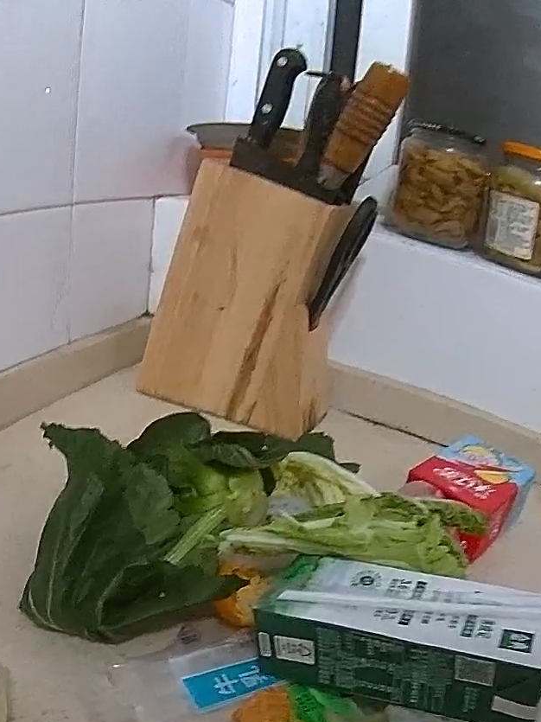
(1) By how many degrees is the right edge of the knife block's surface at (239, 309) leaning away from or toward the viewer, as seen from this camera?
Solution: 25° toward the viewer
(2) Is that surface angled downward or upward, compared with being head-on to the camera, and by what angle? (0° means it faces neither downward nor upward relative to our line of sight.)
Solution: 11° downward
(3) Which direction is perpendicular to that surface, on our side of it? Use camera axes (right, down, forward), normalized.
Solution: x=-0.38, y=0.24, z=-0.90
